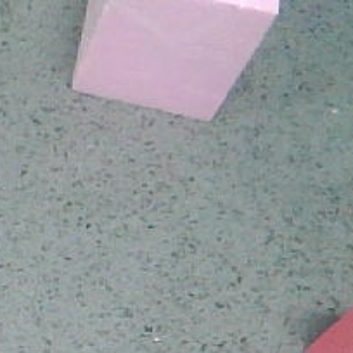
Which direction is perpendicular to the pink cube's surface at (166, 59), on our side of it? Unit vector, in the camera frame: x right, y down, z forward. x=-0.08, y=0.76, z=-0.65
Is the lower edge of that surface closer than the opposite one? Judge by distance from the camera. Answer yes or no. No
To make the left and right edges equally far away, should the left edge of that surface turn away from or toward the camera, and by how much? Turn it 6 deg toward the camera
